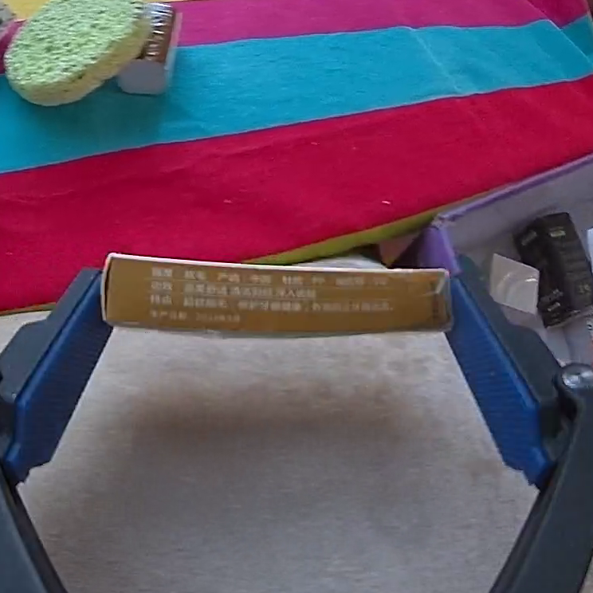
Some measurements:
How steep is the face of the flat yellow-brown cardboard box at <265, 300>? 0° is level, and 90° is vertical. 15°.
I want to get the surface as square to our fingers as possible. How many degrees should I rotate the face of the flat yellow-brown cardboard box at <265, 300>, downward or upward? Turn it down by 37°.
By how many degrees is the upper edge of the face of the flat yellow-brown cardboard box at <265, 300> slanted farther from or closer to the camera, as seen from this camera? Farther by 4°.
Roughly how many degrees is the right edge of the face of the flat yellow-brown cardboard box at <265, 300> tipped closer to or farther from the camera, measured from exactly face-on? Farther by 6°.
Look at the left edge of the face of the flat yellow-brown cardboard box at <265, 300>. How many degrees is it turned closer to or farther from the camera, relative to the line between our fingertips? Closer by 7°.
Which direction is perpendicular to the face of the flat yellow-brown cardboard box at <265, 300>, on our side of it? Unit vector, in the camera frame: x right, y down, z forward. x=0.17, y=-0.07, z=-0.98
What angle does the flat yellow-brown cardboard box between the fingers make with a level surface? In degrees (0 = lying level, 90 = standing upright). 4°.
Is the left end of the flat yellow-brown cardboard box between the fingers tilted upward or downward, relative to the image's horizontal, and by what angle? Up by 2°.
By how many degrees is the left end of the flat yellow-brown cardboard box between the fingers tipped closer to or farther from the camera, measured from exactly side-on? Closer by 9°.
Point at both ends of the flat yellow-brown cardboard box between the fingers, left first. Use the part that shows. <101, 290> and <451, 299>
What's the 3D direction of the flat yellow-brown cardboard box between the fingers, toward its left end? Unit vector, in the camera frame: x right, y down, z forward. x=-0.98, y=-0.02, z=-0.17
